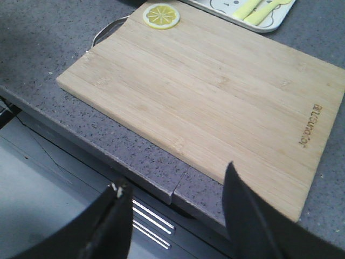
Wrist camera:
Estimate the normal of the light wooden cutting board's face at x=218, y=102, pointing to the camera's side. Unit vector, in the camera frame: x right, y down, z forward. x=0.04, y=-0.50, z=-0.87
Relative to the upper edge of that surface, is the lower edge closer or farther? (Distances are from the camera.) closer
